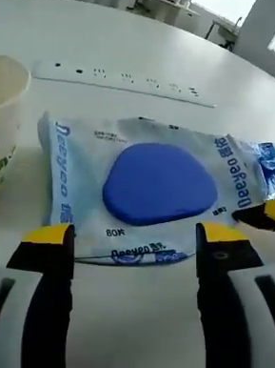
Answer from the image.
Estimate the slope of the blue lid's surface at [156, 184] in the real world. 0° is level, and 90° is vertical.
4°
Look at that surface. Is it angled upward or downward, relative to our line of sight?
Up
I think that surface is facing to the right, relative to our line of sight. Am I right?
Yes
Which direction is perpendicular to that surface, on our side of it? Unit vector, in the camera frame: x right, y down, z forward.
(0.39, -0.43, -0.81)
